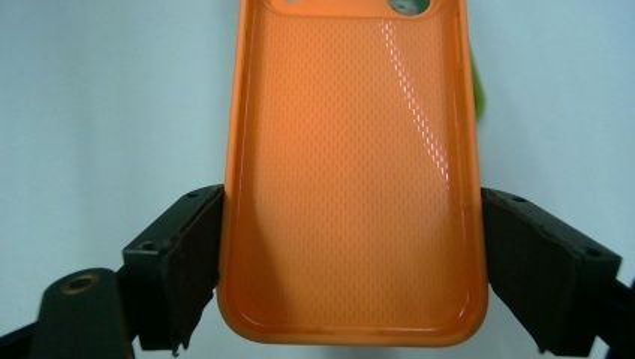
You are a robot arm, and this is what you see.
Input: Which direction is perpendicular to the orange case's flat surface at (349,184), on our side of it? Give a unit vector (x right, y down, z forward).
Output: [0.00, -0.20, -0.98]
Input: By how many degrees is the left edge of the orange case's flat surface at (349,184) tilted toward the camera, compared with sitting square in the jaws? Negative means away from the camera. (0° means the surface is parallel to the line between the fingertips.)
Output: 0
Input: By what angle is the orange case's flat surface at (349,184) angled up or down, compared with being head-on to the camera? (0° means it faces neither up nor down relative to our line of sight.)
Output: 11° up
